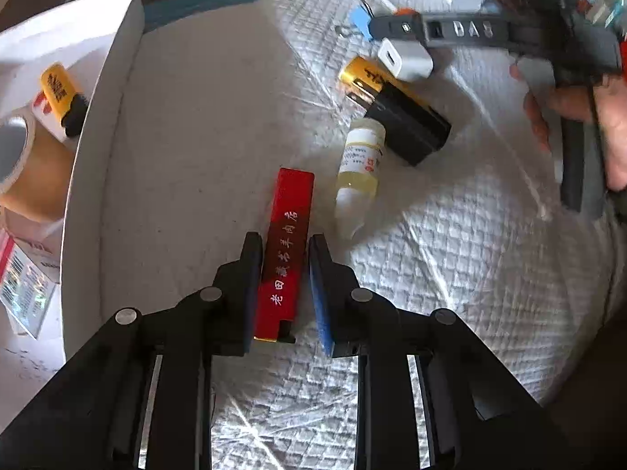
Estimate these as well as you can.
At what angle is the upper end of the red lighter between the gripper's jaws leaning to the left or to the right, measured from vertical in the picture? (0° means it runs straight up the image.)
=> 8 degrees to the right
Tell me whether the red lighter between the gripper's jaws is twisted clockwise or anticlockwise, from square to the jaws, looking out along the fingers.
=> Clockwise
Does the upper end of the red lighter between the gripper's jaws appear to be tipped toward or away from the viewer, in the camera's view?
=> Away from the viewer
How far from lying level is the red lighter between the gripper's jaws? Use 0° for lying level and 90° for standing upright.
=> 1 degree
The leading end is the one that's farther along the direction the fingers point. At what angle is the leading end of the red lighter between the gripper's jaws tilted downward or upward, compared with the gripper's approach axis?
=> 50 degrees upward
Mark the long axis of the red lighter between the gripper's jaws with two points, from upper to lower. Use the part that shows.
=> x=295, y=169 and x=272, y=341
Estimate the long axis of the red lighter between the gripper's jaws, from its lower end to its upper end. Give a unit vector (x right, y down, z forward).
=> x=0.10, y=-0.97, z=0.23
